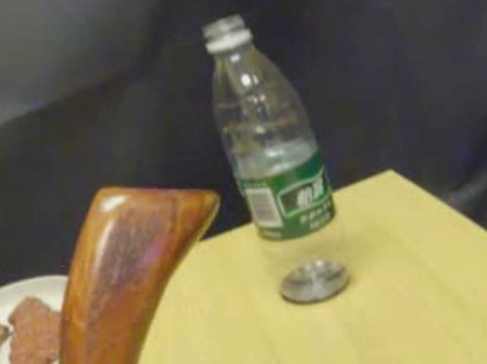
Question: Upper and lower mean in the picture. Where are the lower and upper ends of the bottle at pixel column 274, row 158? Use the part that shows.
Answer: column 314, row 301 and column 222, row 18

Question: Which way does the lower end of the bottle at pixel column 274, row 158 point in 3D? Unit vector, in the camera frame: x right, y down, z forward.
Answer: (0.28, 0.93, 0.24)

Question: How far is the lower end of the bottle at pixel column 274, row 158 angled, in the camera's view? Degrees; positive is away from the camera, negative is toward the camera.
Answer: 13

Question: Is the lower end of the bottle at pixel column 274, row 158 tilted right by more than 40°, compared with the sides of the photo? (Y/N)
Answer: N

